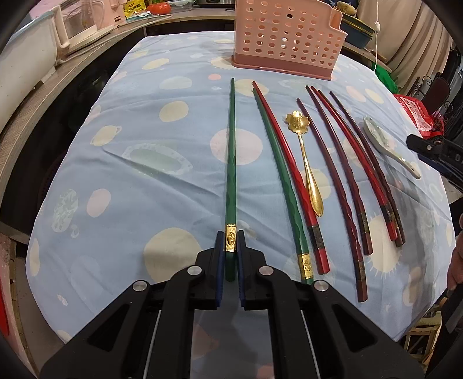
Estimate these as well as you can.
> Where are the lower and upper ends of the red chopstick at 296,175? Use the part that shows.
324,273 and 253,81
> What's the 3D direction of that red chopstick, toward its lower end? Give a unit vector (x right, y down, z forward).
(0.17, 0.89, -0.43)
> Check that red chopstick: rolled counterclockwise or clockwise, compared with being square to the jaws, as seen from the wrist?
Counterclockwise
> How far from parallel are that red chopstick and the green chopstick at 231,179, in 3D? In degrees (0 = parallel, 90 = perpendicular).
11°
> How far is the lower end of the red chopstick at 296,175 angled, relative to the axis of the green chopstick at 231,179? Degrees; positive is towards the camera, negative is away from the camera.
-6
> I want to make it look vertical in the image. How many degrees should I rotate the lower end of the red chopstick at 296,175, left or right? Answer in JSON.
{"turn": "left", "degrees": 20}
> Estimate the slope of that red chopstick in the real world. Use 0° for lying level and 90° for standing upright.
0°
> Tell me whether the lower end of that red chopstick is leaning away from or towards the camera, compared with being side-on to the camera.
Towards
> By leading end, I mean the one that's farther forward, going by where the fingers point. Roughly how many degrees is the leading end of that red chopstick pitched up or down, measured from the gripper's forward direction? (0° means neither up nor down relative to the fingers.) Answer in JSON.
{"direction": "up", "degrees": 49}
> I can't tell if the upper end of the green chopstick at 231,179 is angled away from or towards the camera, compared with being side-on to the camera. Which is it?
Away
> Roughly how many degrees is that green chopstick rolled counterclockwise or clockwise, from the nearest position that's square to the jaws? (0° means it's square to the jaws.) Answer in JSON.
{"direction": "clockwise", "degrees": 1}
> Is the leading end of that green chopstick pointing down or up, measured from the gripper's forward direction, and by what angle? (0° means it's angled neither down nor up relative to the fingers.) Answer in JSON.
{"direction": "up", "degrees": 47}
